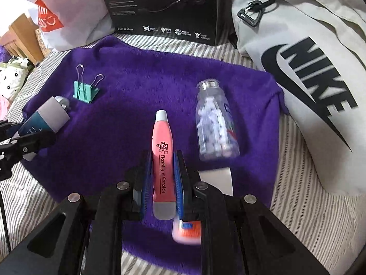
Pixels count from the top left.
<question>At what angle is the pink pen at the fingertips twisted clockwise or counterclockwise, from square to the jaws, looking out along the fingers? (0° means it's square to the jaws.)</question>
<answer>CCW by 3°</answer>
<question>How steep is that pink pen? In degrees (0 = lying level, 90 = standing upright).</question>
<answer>1°</answer>
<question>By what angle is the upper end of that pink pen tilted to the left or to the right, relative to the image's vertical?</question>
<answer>Left by 2°</answer>
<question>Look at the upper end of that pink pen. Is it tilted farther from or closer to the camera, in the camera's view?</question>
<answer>Farther</answer>
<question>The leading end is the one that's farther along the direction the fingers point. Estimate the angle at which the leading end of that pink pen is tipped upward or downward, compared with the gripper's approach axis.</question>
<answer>Up by 47°</answer>
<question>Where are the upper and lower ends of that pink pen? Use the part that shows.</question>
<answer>(161, 110) and (165, 219)</answer>
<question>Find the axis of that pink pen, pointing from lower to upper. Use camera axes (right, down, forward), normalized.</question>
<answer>[-0.08, -0.94, 0.33]</answer>
